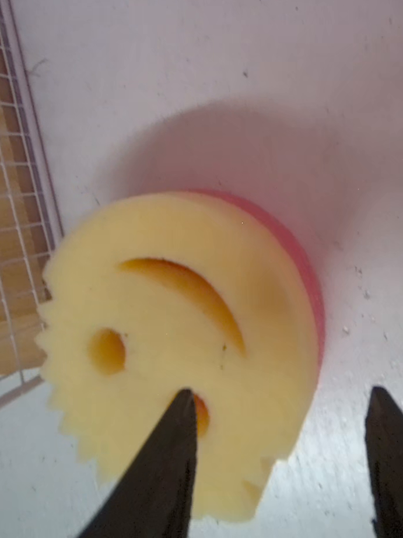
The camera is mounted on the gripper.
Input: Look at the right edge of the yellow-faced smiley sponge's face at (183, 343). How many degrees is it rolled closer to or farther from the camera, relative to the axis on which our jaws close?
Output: 16 degrees closer
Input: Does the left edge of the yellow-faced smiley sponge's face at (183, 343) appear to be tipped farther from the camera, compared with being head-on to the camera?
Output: Yes
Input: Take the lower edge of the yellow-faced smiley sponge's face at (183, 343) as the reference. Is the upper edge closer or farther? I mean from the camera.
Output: Closer
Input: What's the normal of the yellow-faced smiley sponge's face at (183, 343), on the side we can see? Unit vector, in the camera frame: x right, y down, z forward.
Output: [-0.43, 0.23, -0.87]
